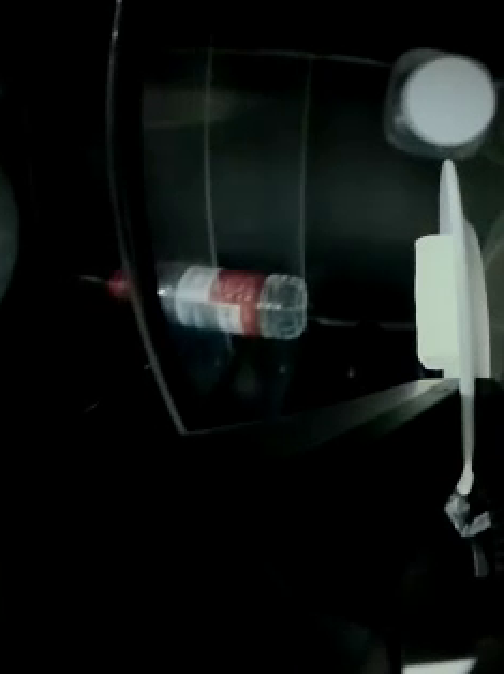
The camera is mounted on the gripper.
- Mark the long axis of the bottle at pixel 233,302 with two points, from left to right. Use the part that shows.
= 155,292 and 307,309
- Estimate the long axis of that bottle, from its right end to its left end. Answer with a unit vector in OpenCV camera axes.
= [-0.93, -0.10, 0.36]
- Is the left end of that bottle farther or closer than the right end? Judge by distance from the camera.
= Farther
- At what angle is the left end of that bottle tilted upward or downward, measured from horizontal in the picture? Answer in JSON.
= {"direction": "up", "degrees": 6}
